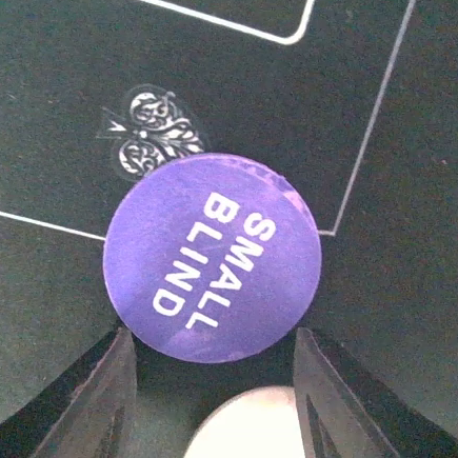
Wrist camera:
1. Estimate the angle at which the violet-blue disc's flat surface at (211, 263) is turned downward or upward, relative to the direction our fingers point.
14 degrees upward
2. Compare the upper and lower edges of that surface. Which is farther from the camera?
The lower edge
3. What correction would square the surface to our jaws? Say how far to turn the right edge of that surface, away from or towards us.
Turn it 3 degrees towards us
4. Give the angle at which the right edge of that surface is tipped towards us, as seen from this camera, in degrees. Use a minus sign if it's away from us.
-3
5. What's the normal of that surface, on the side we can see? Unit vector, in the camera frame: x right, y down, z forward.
[0.09, 0.26, -0.96]
